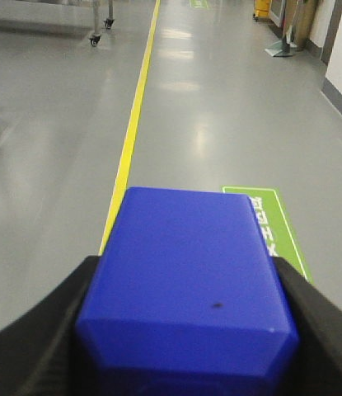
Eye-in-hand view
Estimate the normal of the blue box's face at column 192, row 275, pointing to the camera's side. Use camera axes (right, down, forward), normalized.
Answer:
(0.04, -0.91, -0.42)
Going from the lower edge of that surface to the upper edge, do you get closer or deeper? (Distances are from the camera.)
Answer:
deeper
